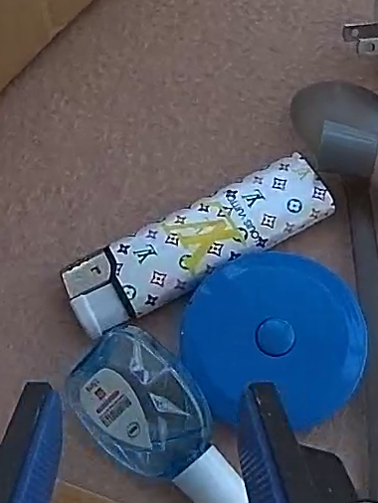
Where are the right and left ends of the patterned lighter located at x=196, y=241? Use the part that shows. x=320, y=175 and x=72, y=307
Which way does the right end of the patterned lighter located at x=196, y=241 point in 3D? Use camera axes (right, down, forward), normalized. [0.87, -0.47, 0.15]
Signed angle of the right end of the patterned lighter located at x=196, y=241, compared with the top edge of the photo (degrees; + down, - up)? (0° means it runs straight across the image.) -28
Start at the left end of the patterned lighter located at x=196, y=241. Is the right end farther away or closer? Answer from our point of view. farther away
